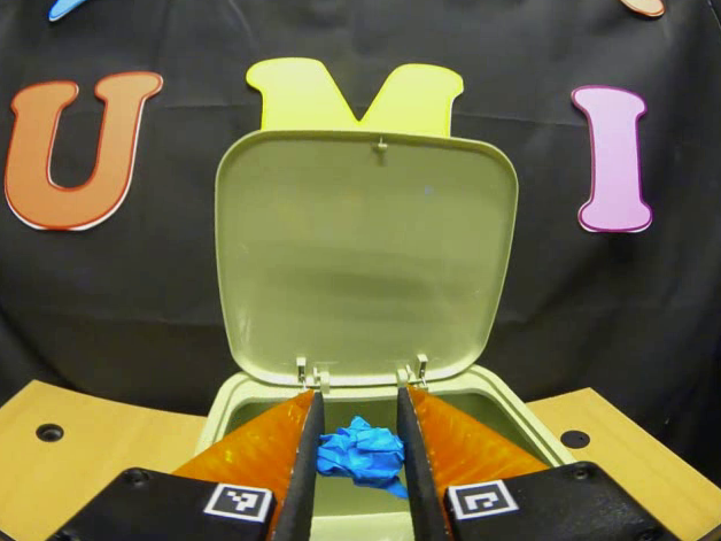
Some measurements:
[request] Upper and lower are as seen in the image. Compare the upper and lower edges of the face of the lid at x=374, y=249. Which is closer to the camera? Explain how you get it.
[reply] Normal (right, down, forward): x=0.09, y=0.37, z=-0.92
Result: The upper edge
